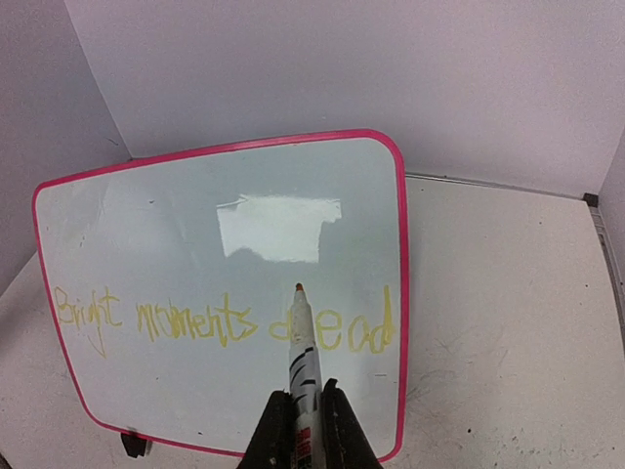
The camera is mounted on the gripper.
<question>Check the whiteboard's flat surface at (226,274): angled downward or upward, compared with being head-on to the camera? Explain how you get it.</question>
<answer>Normal (right, down, forward): x=-0.14, y=0.12, z=-0.98
Result: downward</answer>
